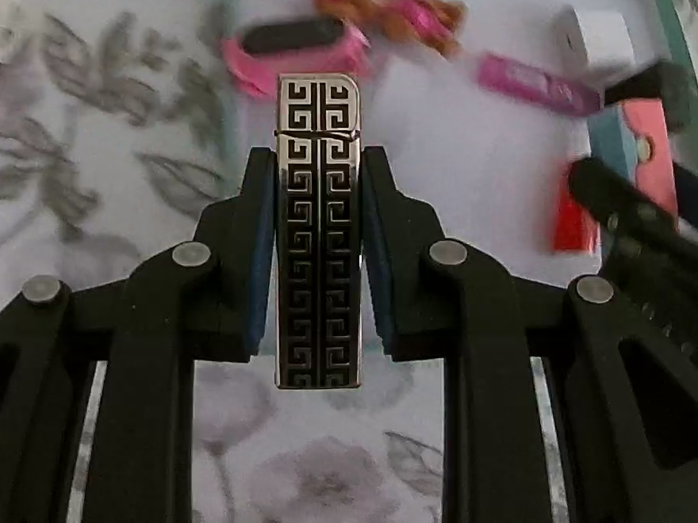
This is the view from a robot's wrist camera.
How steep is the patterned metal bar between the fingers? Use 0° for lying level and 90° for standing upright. 10 deg
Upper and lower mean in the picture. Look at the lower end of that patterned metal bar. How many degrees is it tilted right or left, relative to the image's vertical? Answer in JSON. {"direction": "none", "degrees": 0}
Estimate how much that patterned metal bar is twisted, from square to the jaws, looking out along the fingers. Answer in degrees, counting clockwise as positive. 0
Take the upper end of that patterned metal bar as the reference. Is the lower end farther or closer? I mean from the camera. farther
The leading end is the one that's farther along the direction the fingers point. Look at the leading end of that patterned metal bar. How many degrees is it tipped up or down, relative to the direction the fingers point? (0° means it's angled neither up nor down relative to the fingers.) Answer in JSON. {"direction": "up", "degrees": 60}
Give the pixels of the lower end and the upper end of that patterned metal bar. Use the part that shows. [317, 388] and [319, 74]
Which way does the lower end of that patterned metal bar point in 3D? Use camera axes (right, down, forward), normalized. [0.00, 0.98, 0.20]
